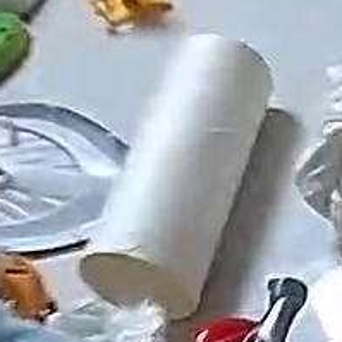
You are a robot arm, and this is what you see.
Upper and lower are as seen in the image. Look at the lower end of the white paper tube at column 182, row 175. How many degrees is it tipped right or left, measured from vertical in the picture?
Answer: Left by 23 degrees
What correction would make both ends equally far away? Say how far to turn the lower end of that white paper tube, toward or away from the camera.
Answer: Turn it away from the camera by 36 degrees
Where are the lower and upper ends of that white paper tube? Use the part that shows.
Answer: column 126, row 308 and column 238, row 42
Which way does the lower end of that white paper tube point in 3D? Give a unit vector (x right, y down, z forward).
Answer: [-0.32, 0.76, -0.57]
